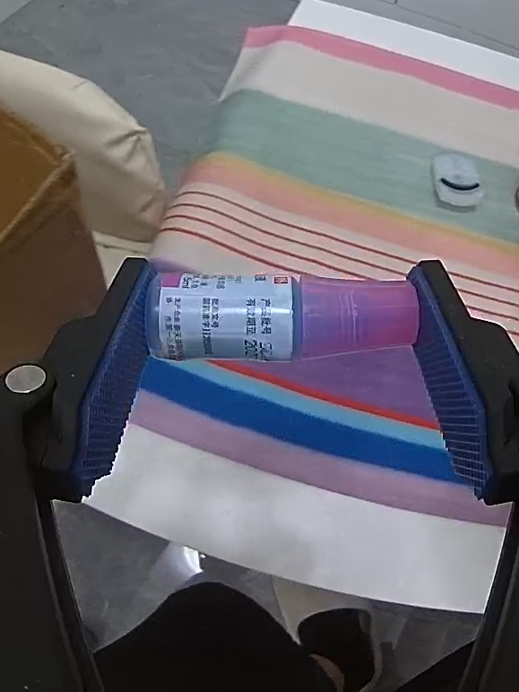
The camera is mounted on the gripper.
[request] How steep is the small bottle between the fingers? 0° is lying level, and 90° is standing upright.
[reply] 2°
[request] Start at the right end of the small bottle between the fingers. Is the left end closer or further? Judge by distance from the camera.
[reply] closer
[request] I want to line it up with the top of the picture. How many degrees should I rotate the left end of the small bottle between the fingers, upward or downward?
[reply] turn it 1° up
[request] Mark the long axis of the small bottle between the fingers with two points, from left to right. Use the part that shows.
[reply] (146, 320) and (418, 313)
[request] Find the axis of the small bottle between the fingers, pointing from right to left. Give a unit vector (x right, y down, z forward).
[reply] (-0.99, 0.02, -0.12)
